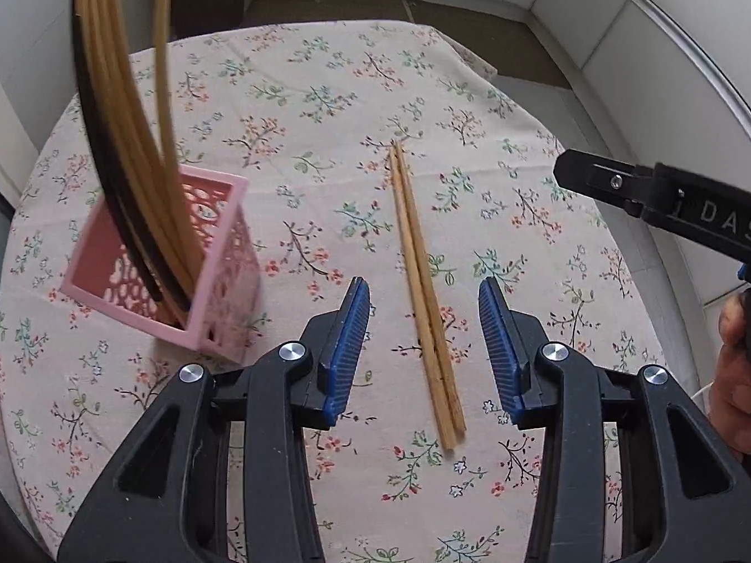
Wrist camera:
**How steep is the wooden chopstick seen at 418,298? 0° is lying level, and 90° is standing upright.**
1°.

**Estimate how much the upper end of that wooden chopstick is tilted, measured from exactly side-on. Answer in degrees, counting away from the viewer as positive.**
19

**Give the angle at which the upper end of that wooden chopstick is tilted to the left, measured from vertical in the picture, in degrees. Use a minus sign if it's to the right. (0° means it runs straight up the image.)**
11

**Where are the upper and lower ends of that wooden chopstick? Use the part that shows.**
389,145 and 450,449

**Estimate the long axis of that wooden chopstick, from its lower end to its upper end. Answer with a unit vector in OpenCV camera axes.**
x=-0.13, y=-0.94, z=0.33

